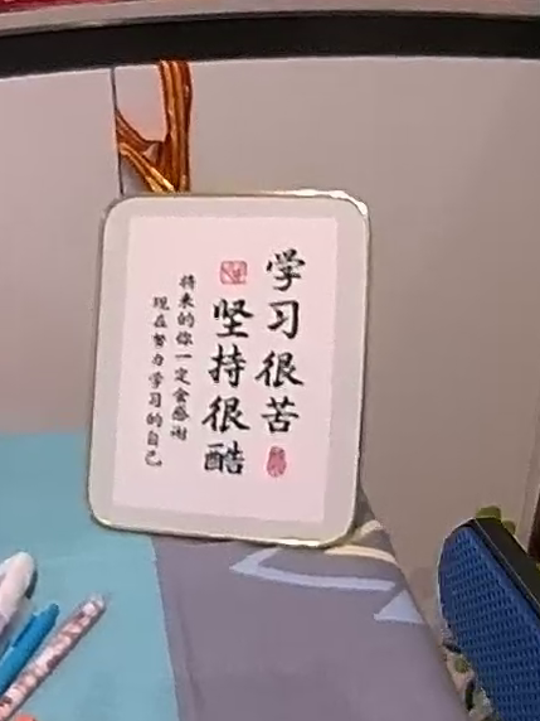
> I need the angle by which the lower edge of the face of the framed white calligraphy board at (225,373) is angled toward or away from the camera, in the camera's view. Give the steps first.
Normal (right, down, forward): [-0.11, -0.03, -0.99]
Result: toward by 1°
